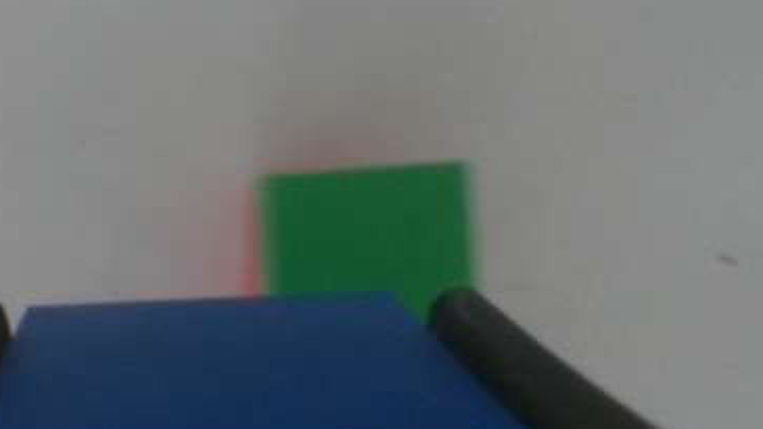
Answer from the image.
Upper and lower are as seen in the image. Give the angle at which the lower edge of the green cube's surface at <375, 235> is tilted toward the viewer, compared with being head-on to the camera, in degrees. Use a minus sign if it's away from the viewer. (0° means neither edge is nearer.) 3
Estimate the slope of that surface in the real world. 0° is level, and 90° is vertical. 6 degrees.
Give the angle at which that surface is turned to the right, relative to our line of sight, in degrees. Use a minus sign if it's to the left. 17
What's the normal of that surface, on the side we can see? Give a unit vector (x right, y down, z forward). x=0.30, y=-0.08, z=-0.95
